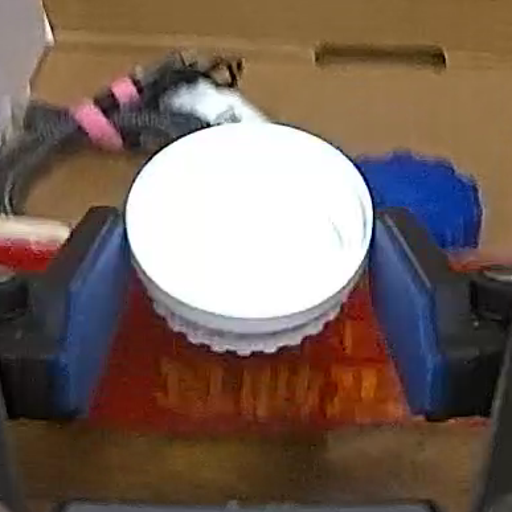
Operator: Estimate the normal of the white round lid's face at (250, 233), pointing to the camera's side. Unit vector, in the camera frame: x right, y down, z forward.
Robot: [0.03, -0.57, -0.82]
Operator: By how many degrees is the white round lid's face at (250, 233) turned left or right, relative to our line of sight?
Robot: Right by 2°
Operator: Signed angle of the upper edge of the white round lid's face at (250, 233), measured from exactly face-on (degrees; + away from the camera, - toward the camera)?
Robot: 36
